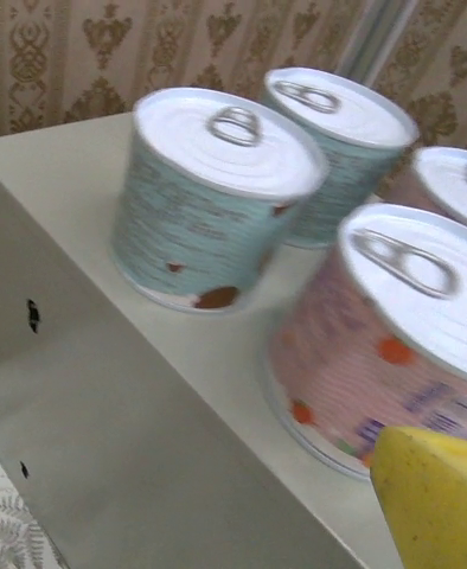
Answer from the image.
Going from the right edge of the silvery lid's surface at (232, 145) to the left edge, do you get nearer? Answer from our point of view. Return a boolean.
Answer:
True
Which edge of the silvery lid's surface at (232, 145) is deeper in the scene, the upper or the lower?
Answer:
Upper
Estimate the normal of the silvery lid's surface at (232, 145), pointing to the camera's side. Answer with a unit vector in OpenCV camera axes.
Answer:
x=0.36, y=-0.66, z=-0.65
